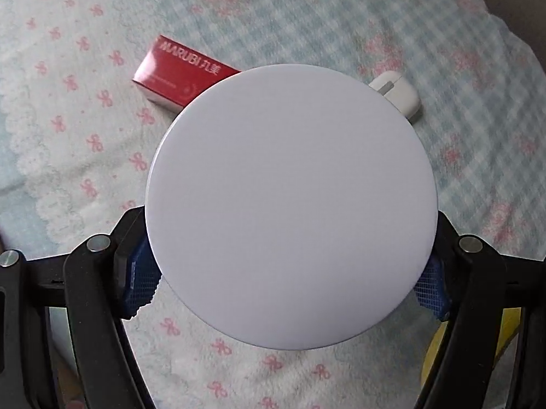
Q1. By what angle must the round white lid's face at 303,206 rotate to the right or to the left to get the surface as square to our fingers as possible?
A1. turn it left by 4°

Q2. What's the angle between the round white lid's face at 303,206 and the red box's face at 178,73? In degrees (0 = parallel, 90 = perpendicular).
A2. 4°

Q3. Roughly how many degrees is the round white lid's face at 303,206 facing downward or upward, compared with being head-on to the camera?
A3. down by 3°

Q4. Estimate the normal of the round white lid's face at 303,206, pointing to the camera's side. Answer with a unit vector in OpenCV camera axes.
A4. [0.03, 0.05, -1.00]

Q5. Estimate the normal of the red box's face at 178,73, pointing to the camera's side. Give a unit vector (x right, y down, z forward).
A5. [0.08, 0.00, -1.00]

